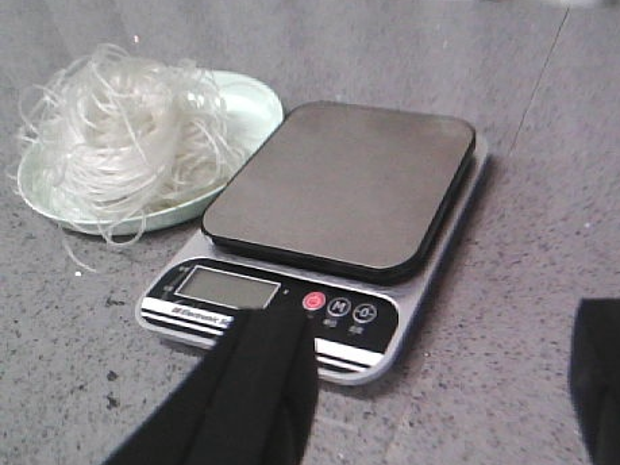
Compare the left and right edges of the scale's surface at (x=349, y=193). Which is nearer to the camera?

right

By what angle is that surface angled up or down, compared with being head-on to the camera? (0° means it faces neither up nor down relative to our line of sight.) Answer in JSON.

{"direction": "up", "degrees": 49}

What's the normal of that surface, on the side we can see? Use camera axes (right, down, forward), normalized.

[-0.19, -0.71, -0.67]

